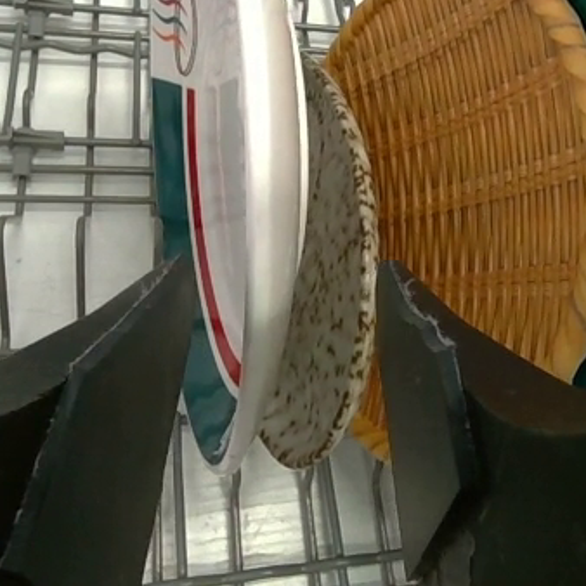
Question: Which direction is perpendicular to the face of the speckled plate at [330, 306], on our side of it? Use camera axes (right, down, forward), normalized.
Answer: x=-0.92, y=-0.10, z=-0.37

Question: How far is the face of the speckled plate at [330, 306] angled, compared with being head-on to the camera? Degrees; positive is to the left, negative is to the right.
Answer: 65

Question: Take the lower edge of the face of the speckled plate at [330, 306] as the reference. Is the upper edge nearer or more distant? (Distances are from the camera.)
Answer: More distant

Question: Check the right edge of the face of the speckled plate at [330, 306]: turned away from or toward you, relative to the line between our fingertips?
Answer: Toward

